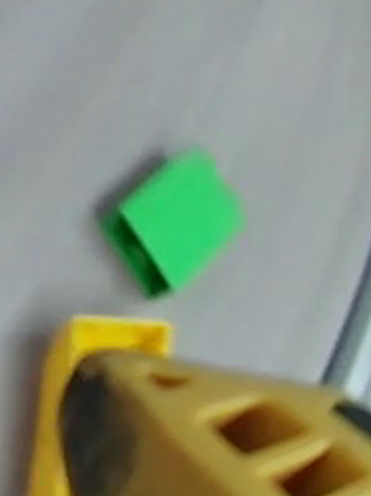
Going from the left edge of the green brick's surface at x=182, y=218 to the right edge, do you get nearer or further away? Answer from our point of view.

Further away.

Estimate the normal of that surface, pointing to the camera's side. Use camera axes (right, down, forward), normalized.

(0.55, -0.26, -0.79)

